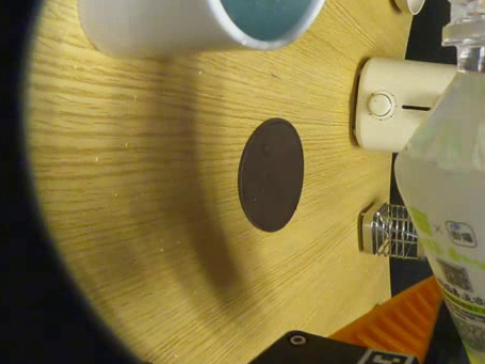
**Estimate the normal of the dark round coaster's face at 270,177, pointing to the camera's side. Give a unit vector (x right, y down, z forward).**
[0.77, 0.14, -0.63]

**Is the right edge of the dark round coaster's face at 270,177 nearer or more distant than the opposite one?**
More distant.

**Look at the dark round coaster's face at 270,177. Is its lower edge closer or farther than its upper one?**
Farther.

